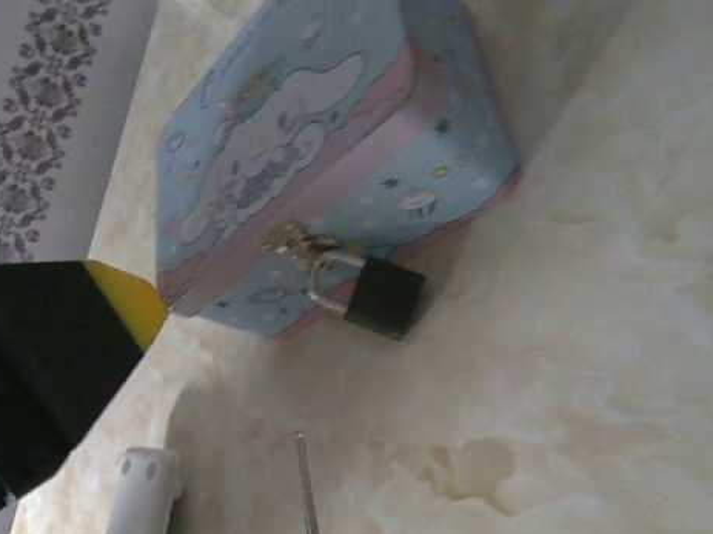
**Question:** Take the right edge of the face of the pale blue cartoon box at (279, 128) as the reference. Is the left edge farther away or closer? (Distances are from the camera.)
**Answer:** farther away

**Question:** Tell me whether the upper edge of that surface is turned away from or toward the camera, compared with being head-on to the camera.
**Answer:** away from the camera

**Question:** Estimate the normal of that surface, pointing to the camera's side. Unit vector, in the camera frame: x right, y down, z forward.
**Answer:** x=-0.69, y=-0.31, z=-0.66

